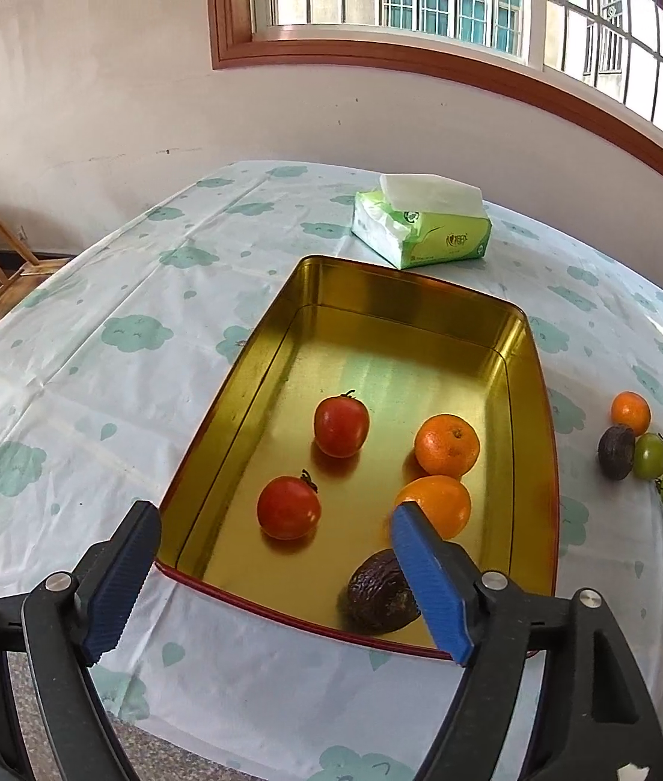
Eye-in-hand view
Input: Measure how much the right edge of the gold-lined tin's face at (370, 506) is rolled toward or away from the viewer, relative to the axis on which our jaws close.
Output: Toward the viewer by 2°.
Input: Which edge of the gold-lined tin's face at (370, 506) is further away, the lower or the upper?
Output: The upper edge.
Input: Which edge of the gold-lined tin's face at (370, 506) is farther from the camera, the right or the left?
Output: The right edge.
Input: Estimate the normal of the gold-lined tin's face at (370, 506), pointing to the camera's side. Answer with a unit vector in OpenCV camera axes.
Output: (0.09, -0.64, -0.76)
